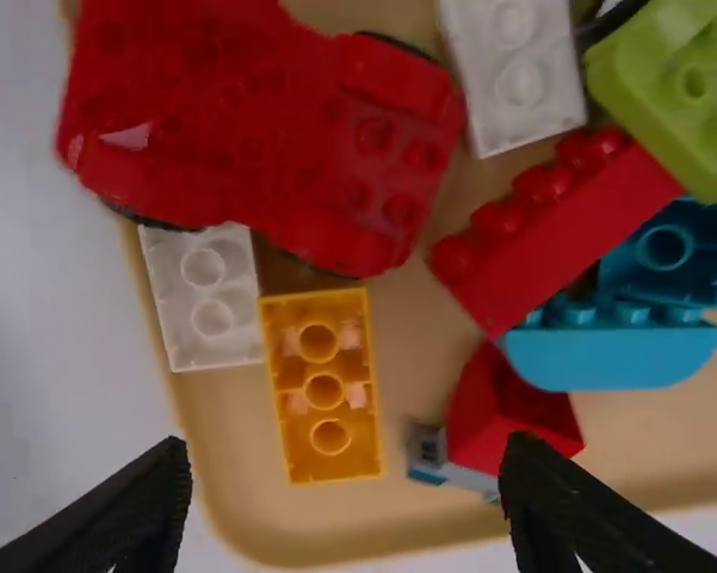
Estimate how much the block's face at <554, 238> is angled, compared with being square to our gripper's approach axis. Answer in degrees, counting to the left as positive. 2
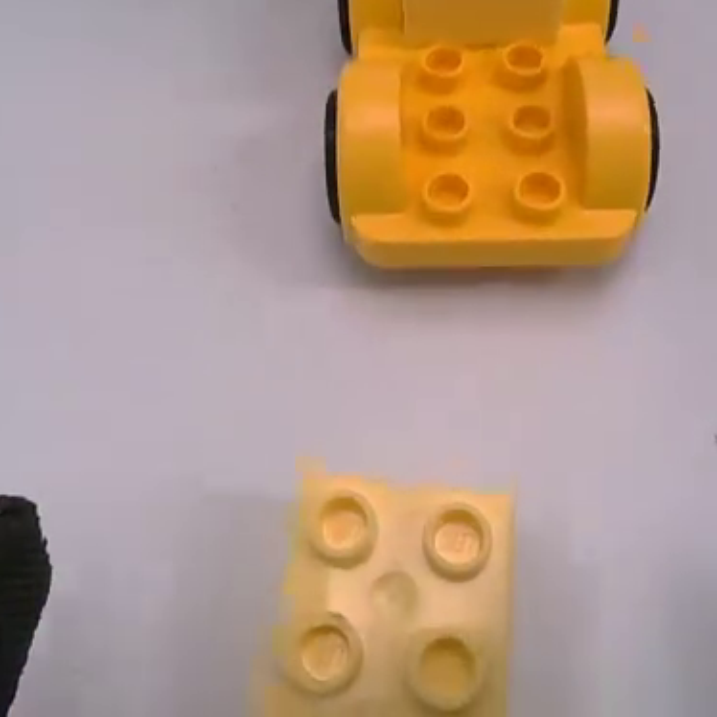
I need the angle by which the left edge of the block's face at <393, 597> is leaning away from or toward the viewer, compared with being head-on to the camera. 5 degrees away.
